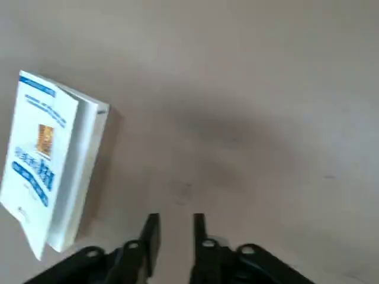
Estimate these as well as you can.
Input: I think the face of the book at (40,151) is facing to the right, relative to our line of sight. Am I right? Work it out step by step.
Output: Normal (right, down, forward): [-0.41, 0.04, -0.91]
Result: no
